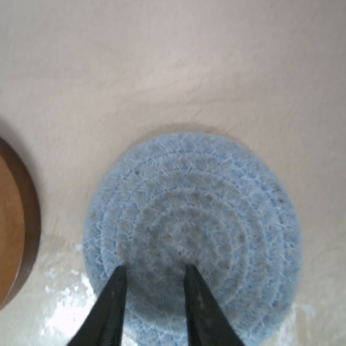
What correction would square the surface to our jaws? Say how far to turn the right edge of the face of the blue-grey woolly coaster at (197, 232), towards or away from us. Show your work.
Normal (right, down, forward): (0.04, 0.07, -1.00)
Line between the fingertips: (1.00, 0.01, 0.08)
Result: turn it away from us by 2 deg
